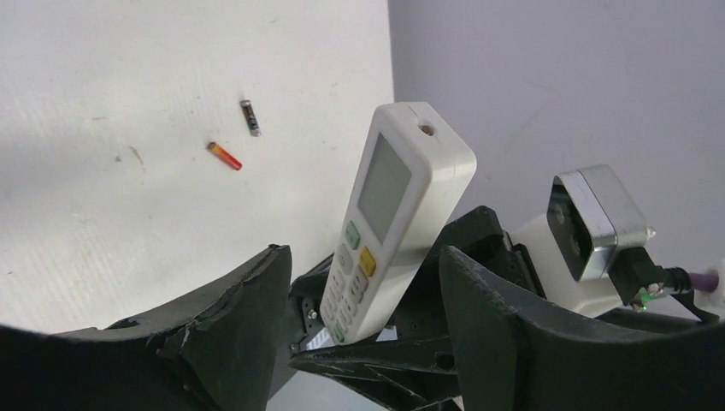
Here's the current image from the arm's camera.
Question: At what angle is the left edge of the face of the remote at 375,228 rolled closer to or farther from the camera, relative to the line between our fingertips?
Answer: 55° farther

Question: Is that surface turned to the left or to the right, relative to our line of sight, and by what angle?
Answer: 58° left

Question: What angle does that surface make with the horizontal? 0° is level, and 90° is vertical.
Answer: 67°

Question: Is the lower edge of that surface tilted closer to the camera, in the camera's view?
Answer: no

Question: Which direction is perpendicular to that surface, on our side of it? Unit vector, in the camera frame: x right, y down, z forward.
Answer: x=-0.83, y=0.25, z=-0.49

